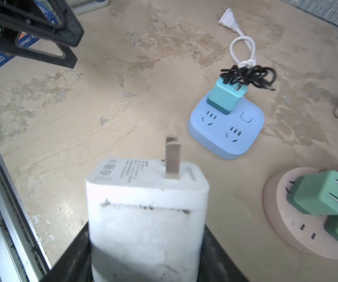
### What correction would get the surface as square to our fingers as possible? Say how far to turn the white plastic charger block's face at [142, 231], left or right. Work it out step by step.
Normal (right, down, forward): [0.10, 0.20, -0.98]
Fingers: [-0.15, -0.46, 0.87]
Result: Turn it 4° right.

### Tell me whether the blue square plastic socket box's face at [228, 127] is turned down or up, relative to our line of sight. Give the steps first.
Normal (right, down, forward): [0.09, -0.37, -0.92]
Result: Up.

